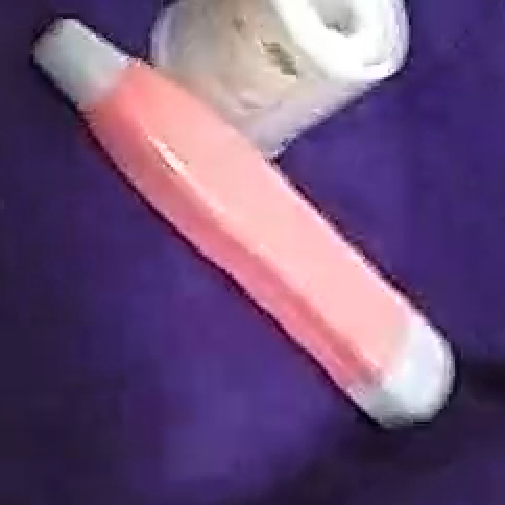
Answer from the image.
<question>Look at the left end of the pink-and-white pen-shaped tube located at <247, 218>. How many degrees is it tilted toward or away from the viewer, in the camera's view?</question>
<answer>20 degrees toward</answer>
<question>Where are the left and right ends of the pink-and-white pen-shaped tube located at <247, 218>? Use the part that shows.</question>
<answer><47, 31> and <436, 411></answer>
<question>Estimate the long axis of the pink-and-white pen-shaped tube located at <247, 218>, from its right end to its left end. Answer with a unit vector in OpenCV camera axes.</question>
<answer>[-0.69, -0.63, -0.34]</answer>
